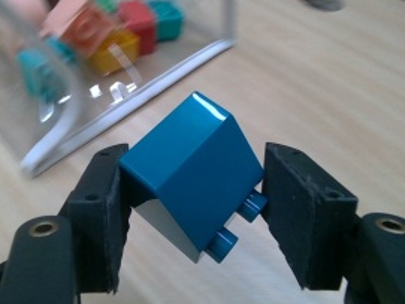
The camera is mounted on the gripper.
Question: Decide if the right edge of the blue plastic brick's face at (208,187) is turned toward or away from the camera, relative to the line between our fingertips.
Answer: Away from the camera.

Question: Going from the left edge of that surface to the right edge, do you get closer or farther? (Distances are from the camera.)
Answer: Farther.

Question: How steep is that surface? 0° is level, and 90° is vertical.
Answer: 49°.

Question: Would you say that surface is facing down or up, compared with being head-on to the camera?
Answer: Down.

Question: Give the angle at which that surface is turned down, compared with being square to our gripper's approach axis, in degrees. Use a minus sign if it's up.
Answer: -11

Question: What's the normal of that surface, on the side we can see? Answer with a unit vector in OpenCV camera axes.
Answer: x=0.56, y=0.13, z=-0.82

